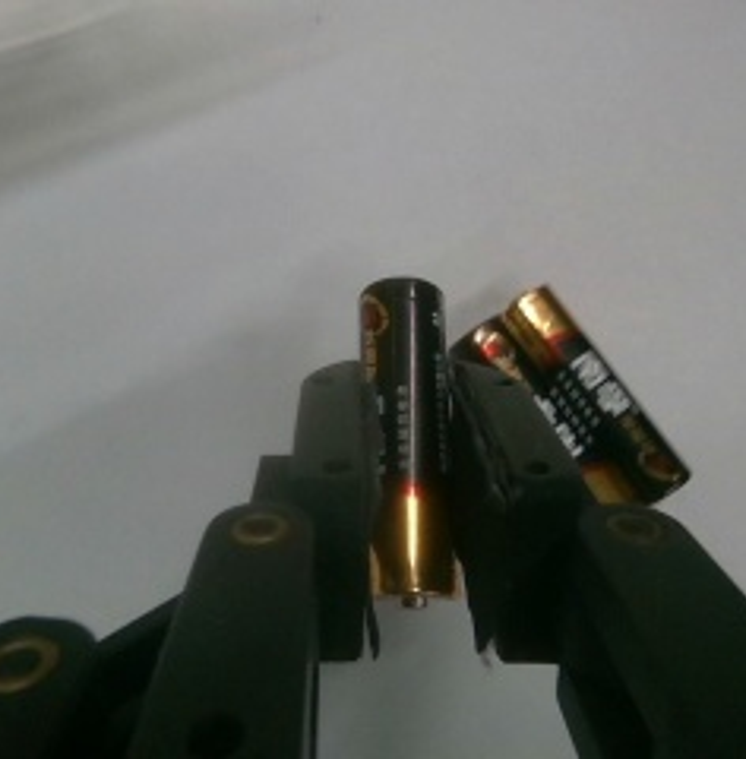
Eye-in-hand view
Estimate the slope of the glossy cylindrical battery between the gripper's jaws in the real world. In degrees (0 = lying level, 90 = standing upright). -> 9 degrees
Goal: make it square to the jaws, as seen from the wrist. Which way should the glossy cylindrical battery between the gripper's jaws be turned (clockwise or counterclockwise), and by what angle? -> turn it clockwise by 1 degree
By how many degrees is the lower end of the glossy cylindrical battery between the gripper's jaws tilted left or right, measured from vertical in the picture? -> right by 2 degrees
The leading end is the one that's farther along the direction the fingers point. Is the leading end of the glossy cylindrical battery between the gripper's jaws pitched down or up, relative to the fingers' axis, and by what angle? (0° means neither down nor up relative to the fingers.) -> up by 60 degrees
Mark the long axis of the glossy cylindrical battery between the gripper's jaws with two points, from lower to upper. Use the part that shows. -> (416, 605) and (406, 278)
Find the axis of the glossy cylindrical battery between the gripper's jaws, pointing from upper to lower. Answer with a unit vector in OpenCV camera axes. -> x=0.02, y=0.98, z=-0.21
